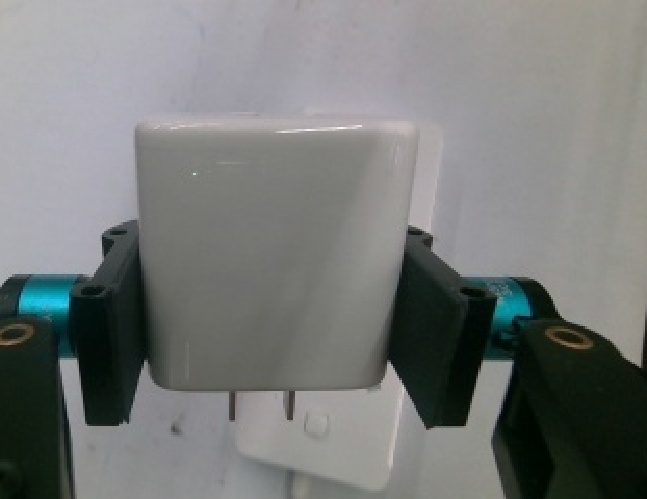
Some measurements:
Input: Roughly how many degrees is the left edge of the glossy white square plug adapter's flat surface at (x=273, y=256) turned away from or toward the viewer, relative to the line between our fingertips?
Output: 0°
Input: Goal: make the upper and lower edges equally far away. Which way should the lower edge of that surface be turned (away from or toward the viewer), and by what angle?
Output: turn it toward the viewer by 17°
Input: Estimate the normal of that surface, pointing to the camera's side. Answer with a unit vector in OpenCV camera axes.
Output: [0.22, 0.27, -0.94]
